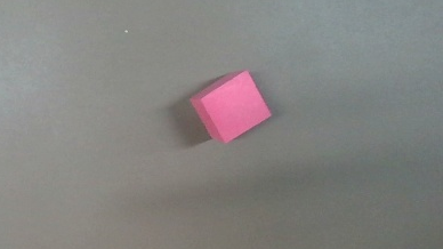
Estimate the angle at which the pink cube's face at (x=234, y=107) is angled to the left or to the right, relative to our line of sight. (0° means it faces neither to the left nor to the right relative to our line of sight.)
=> right by 15°
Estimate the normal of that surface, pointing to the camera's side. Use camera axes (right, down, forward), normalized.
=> (0.23, 0.05, -0.97)
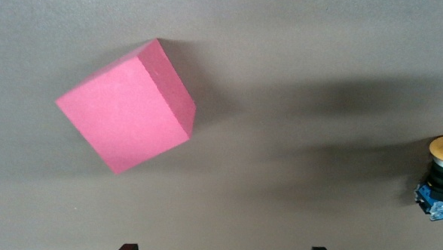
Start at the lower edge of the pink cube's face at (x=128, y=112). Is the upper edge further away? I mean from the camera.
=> no
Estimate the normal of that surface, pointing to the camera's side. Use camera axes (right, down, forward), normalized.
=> (-0.02, 0.41, -0.91)
